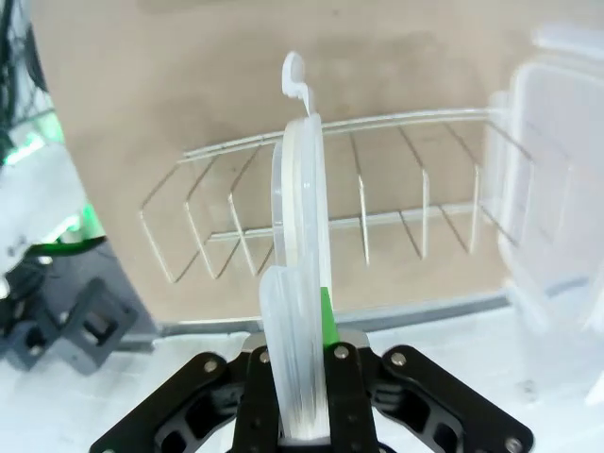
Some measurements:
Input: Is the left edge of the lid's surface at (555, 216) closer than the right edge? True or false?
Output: False.
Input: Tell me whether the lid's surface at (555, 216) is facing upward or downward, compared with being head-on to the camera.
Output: Down.
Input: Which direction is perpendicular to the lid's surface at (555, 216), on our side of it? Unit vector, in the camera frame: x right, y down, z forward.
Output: x=-0.99, y=0.15, z=0.04
